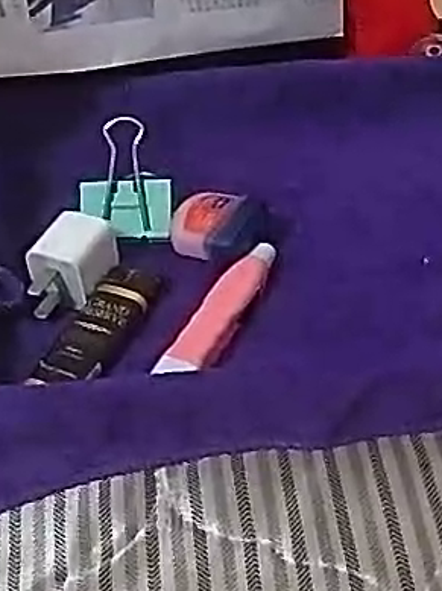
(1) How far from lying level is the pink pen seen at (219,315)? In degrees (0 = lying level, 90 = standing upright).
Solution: 1°
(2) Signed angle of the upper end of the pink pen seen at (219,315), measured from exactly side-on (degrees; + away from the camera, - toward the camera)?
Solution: 38
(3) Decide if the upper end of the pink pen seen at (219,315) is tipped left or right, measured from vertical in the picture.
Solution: right
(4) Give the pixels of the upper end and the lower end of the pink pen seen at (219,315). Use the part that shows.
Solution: (272,246) and (166,385)
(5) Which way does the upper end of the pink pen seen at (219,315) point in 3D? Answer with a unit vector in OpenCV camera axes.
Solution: (0.48, -0.62, 0.62)
